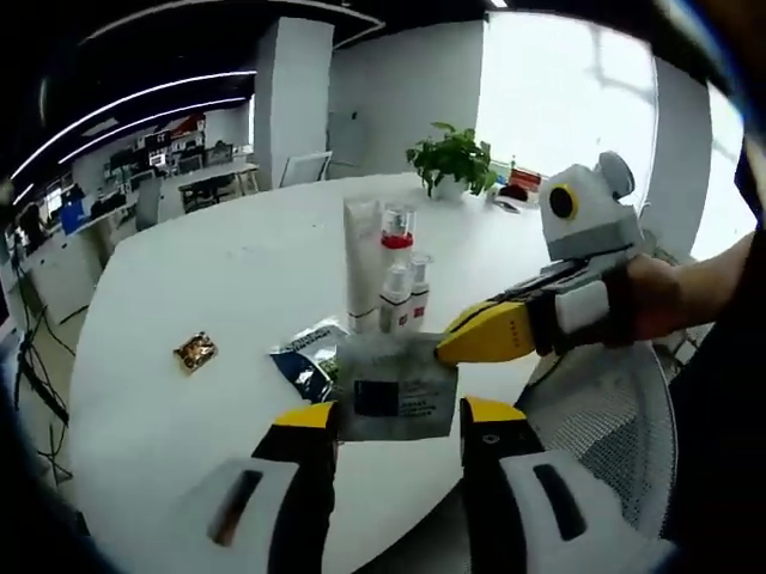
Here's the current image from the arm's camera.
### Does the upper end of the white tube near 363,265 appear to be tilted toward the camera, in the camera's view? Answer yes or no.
Yes

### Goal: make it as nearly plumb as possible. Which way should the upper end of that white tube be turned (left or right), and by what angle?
Turn it 2° right

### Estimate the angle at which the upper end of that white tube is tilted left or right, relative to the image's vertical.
0°

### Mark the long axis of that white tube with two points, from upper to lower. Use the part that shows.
364,200 and 363,331

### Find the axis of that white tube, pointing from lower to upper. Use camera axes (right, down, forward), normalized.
[0.04, -0.85, -0.53]

